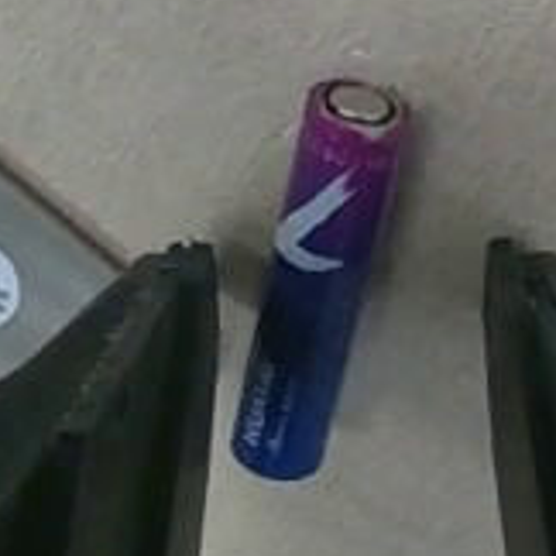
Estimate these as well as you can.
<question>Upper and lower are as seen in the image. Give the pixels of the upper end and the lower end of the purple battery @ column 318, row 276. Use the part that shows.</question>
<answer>column 363, row 83 and column 270, row 478</answer>
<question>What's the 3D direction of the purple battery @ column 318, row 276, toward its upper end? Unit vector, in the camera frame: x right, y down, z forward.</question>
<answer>[0.19, -0.83, -0.52]</answer>
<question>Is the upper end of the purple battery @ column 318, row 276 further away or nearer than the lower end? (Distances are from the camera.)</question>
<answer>Nearer</answer>
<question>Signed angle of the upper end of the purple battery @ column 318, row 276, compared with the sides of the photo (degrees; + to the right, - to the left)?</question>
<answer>13</answer>
